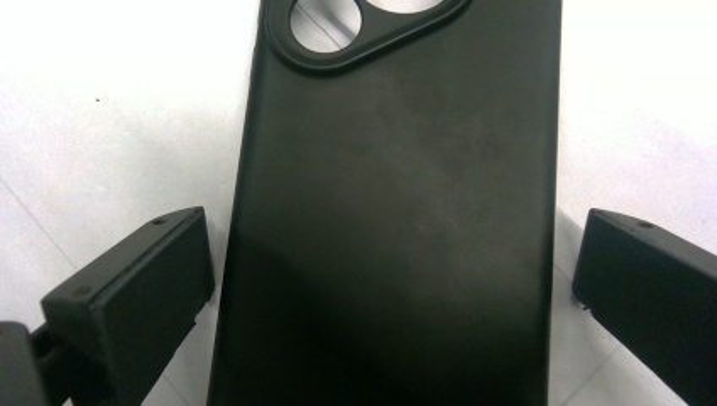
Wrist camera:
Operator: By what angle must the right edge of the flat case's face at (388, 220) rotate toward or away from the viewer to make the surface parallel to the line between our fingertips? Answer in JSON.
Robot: {"turn": "none", "degrees": 0}
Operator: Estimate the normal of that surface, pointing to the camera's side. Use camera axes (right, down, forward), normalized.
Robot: [0.01, -0.07, -1.00]
